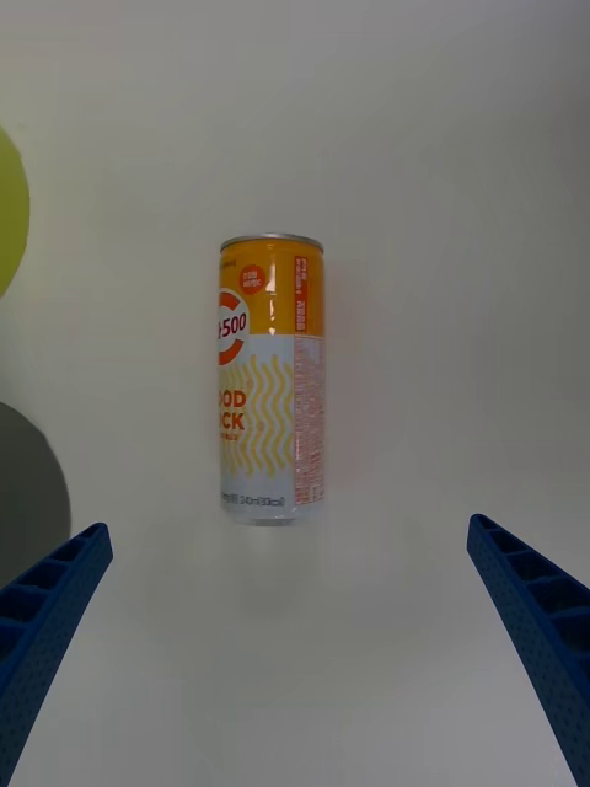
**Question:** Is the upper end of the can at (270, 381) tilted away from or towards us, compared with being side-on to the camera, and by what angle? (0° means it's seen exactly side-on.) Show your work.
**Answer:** Ends: upper (269, 234); lower (272, 525)
Axis, lower to upper (right, down, forward): [-0.01, -1.00, 0.00]
Result: 1 degree away

